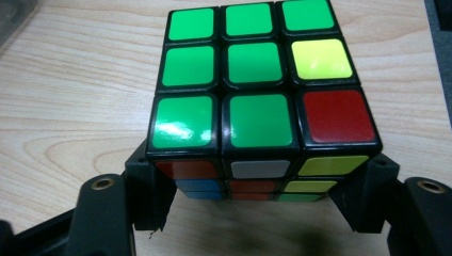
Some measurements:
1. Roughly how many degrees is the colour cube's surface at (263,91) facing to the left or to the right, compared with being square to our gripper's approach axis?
8° left
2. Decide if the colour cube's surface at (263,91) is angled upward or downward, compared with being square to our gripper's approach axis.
up
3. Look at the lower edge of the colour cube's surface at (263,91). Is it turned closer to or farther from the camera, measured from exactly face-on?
closer
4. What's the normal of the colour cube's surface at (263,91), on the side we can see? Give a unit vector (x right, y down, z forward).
x=-0.08, y=-0.45, z=-0.89
